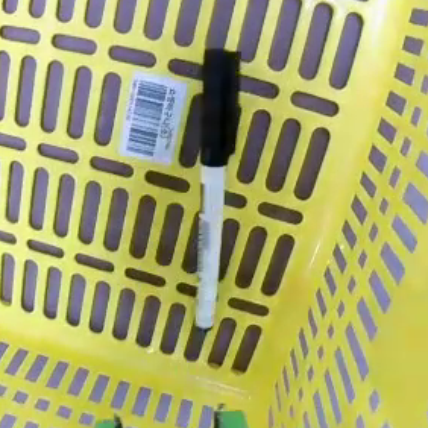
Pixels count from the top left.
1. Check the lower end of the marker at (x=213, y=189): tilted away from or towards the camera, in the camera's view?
away
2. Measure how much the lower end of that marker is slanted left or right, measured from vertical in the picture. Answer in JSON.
{"direction": "left", "degrees": 5}
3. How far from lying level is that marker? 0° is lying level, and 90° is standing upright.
1 deg
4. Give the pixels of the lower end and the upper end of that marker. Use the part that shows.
(x=201, y=328) and (x=223, y=50)
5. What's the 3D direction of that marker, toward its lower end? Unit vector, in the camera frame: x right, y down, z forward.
[-0.08, 0.92, 0.38]
